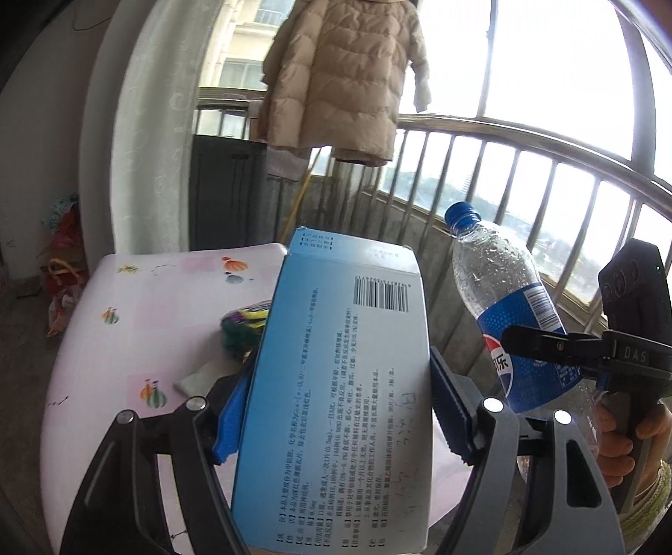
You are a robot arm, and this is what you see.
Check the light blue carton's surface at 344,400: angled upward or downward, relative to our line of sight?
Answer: Up
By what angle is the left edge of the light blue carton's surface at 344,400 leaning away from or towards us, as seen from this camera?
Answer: 8° towards
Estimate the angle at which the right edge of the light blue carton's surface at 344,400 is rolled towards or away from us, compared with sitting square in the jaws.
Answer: 7° away
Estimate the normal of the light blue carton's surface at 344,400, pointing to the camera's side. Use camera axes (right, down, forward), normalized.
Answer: (0.12, -0.65, -0.75)
